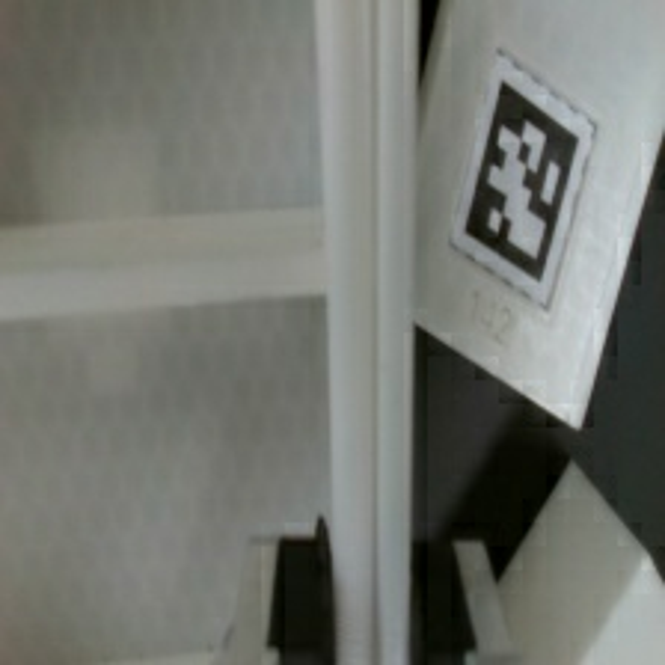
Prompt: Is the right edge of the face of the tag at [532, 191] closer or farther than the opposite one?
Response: Farther

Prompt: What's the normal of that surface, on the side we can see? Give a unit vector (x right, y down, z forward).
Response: (0.07, 0.24, -0.97)

